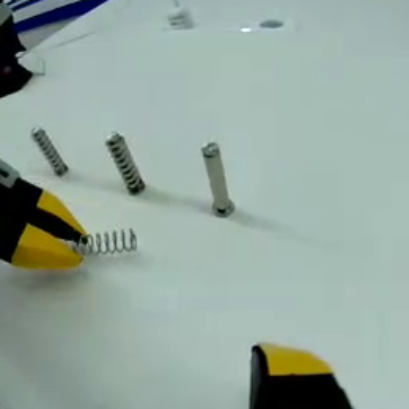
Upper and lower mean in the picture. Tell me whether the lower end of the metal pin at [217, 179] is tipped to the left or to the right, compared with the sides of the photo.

right

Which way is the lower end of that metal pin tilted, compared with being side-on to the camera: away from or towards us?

away

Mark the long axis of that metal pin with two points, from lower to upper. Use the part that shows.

[224, 216] and [209, 142]

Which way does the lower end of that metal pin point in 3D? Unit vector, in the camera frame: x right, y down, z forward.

x=0.17, y=0.67, z=0.73

